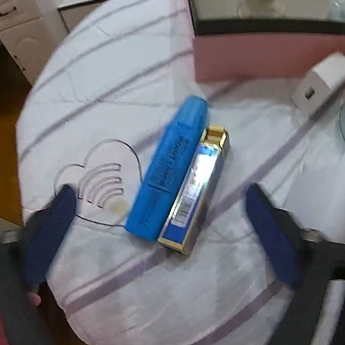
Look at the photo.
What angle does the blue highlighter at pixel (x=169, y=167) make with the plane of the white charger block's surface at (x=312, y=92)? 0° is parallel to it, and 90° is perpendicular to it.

49°

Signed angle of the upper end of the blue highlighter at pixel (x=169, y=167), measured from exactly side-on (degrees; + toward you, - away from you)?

-13

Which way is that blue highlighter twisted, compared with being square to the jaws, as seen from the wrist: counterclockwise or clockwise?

CW

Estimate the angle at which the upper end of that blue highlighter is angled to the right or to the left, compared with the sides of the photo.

22° right

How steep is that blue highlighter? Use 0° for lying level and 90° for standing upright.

9°

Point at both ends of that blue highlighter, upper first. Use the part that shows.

(x=197, y=96) and (x=139, y=236)

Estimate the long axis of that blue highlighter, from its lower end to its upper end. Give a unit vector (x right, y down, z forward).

[0.37, -0.91, 0.19]

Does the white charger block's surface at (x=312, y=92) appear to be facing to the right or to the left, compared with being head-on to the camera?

Left

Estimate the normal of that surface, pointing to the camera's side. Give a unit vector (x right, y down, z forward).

[-0.87, 0.43, -0.22]

